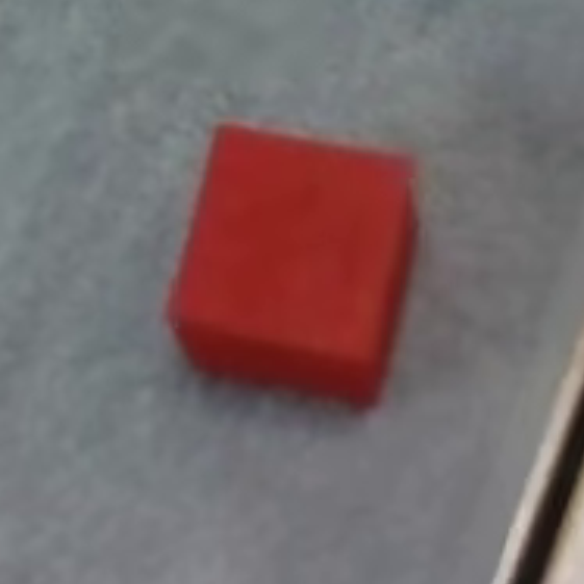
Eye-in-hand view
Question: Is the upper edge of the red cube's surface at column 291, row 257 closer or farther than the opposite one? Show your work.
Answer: Normal (right, down, forward): (-0.08, -0.24, -0.97)
Result: farther

